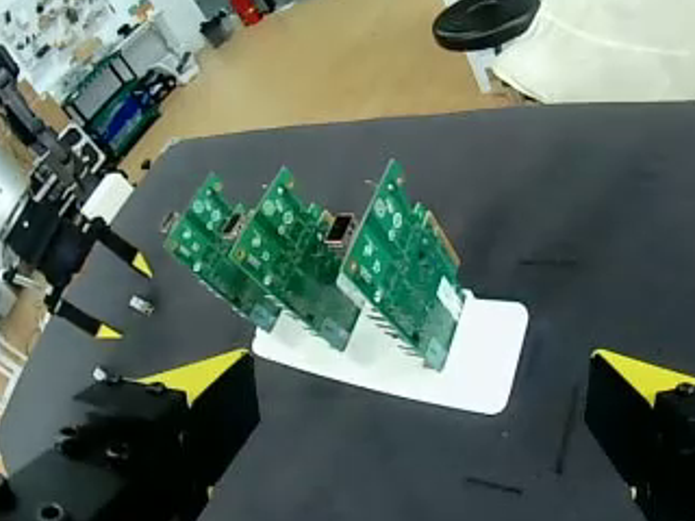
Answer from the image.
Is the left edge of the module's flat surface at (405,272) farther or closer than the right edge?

closer

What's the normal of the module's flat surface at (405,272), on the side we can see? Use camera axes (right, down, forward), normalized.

[0.77, 0.11, -0.63]

